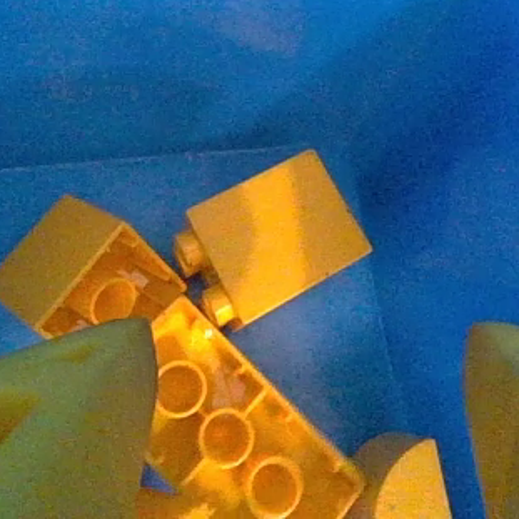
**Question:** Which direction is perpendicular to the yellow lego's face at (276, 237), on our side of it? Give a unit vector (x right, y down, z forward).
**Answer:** [0.15, -0.14, -0.98]

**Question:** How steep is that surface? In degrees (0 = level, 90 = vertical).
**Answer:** 2°

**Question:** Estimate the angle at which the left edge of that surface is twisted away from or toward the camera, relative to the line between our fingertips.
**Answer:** toward by 13°

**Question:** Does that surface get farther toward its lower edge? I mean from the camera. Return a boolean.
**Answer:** false

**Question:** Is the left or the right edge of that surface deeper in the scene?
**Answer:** right

